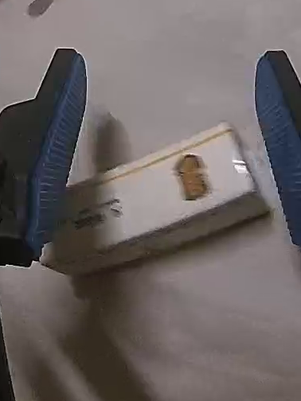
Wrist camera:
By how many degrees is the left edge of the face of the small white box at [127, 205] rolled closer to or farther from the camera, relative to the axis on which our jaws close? 22 deg farther
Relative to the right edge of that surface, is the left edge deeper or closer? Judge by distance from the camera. Deeper
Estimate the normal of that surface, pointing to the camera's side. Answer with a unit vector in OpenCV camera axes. (-0.40, -0.09, -0.91)
